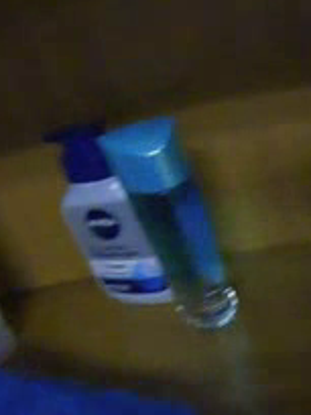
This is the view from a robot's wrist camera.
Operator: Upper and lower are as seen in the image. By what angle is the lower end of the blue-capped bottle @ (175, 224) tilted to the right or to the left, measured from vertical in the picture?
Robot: To the right by 24°.
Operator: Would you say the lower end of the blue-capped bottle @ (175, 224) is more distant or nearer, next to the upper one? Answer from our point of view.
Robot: More distant.
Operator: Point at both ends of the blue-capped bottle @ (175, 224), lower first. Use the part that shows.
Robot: (220, 326) and (131, 123)
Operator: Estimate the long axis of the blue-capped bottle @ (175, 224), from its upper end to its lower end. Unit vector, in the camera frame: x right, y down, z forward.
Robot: [0.32, 0.79, 0.53]
